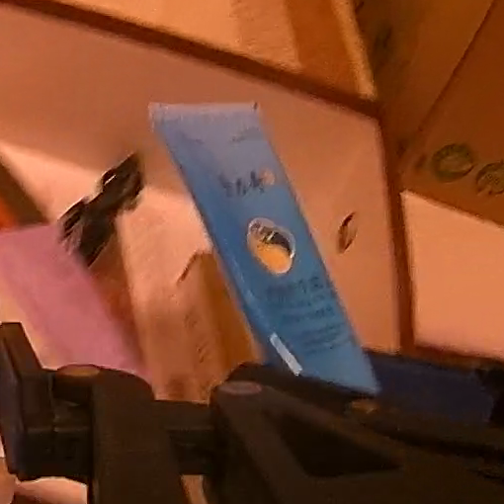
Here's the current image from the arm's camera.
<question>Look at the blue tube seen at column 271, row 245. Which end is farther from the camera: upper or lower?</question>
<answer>the upper end</answer>
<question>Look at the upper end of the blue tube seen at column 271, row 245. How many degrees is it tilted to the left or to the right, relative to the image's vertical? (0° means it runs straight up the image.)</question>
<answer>26 degrees to the left</answer>
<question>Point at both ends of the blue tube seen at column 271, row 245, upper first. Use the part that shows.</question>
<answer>column 185, row 84 and column 346, row 410</answer>
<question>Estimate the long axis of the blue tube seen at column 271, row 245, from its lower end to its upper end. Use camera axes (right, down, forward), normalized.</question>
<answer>x=-0.44, y=-0.86, z=0.25</answer>
